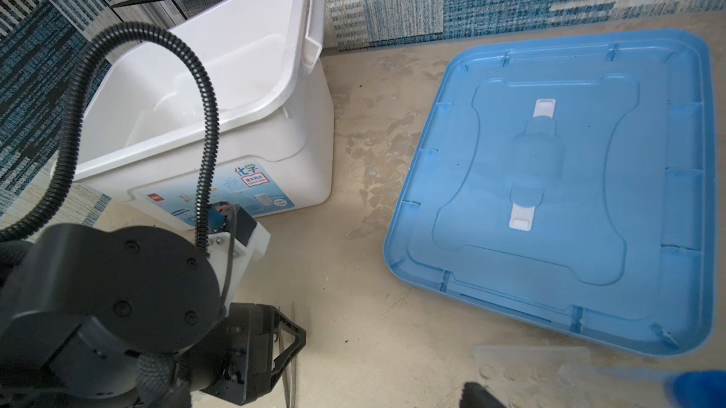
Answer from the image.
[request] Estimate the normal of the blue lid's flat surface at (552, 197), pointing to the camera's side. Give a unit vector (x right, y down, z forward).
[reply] x=-0.24, y=-0.54, z=-0.80
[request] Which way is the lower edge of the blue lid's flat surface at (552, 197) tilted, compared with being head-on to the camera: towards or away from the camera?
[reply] towards
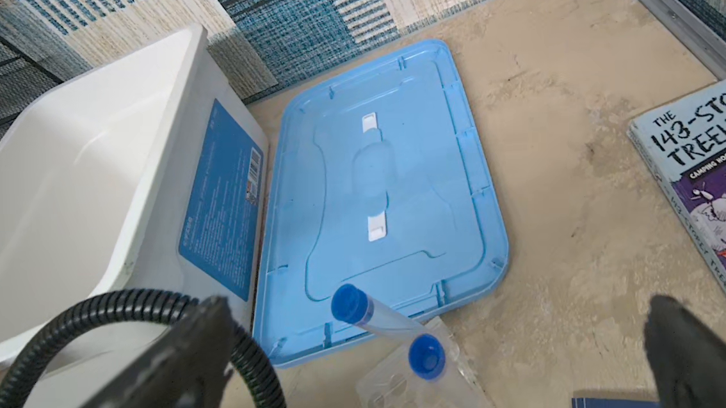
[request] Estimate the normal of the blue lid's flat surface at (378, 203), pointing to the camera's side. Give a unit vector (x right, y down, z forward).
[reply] x=-0.44, y=-0.50, z=-0.74
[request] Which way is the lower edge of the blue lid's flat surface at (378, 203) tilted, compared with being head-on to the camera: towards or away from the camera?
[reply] towards
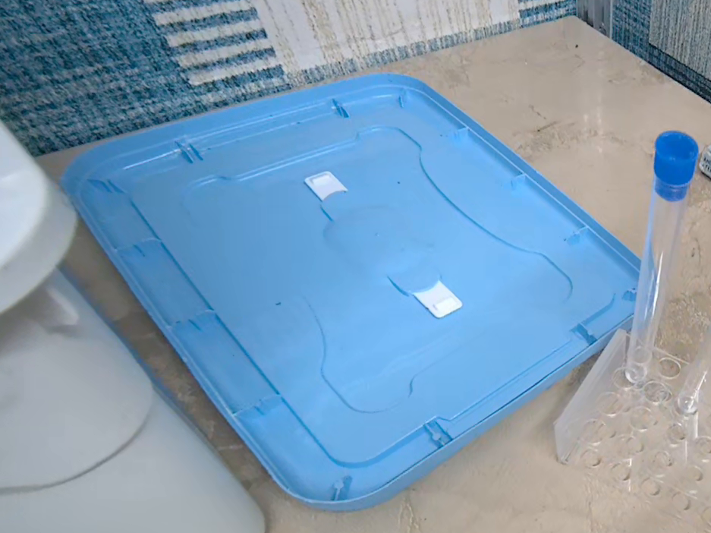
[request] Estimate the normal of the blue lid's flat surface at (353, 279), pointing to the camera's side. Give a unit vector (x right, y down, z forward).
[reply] x=-0.27, y=-0.73, z=-0.63
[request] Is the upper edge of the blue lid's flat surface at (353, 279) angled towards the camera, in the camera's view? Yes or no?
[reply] no
